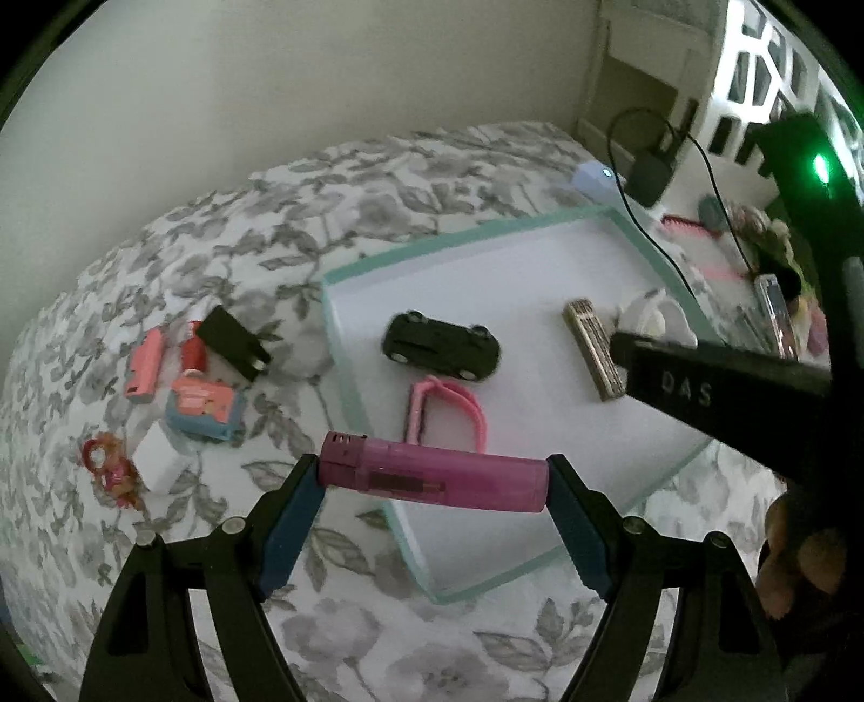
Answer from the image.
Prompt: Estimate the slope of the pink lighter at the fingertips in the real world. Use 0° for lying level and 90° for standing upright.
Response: 3°

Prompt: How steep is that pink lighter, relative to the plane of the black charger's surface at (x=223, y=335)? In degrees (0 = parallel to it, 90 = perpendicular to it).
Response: 3°

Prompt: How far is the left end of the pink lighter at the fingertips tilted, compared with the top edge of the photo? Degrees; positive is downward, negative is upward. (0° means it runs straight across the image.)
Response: -9

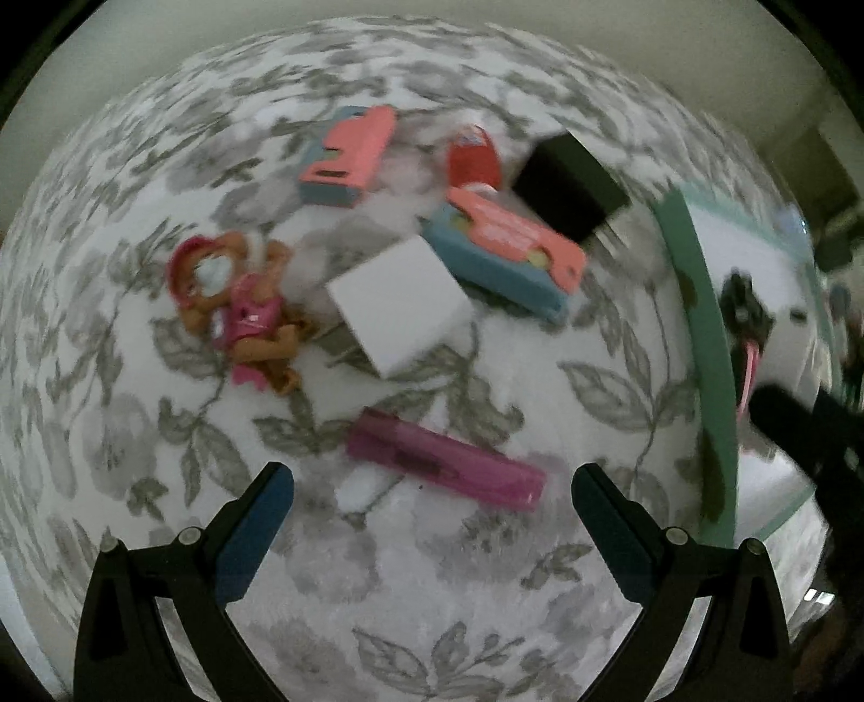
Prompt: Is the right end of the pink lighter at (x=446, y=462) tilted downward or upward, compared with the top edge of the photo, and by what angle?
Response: downward by 21°

